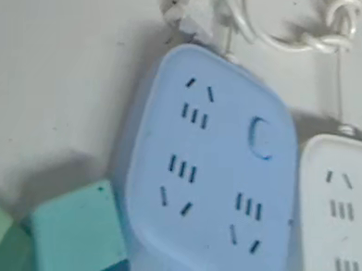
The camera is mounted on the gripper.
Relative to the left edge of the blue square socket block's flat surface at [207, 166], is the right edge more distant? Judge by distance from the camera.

yes

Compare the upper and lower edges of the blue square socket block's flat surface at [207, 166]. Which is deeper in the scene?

the upper edge

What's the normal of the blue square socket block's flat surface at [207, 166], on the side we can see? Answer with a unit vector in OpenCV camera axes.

x=0.49, y=-0.28, z=-0.82

